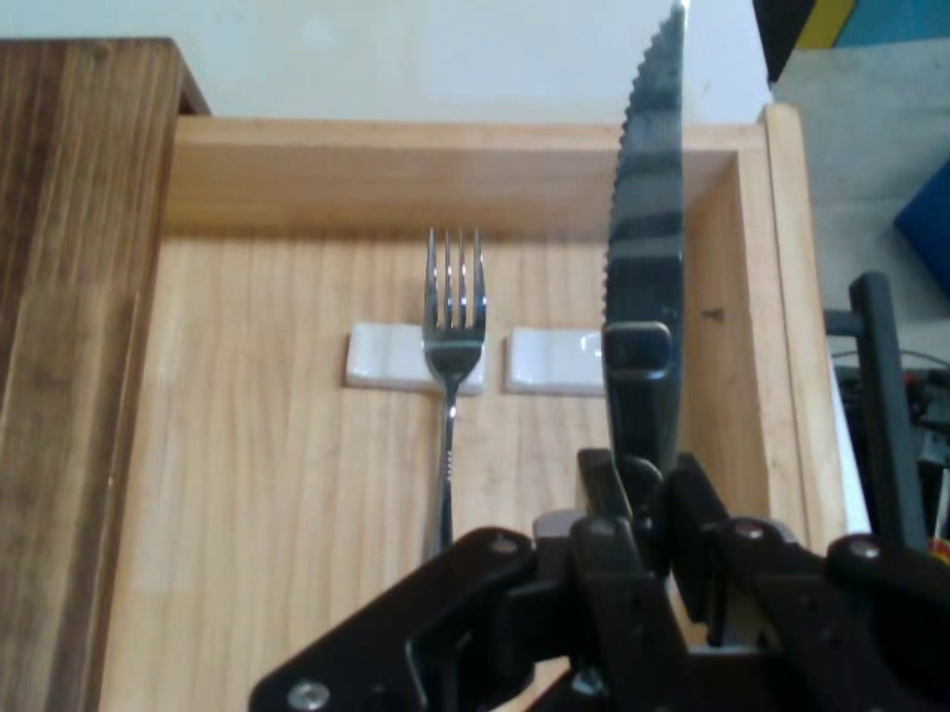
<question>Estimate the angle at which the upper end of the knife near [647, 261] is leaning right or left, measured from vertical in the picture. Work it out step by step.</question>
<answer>Ends: upper [661, 2]; lower [634, 502]
Result: 3 degrees right</answer>
